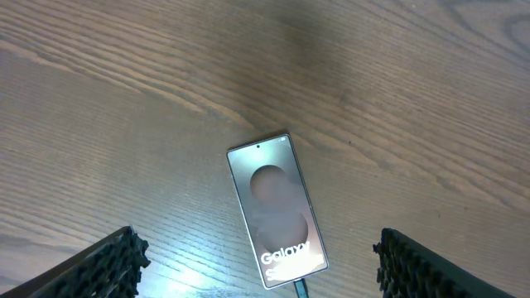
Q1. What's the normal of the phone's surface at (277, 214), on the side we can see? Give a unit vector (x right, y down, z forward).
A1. (0.06, -0.09, -0.99)

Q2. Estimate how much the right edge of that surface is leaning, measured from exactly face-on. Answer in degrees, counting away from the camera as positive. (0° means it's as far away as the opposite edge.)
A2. 6

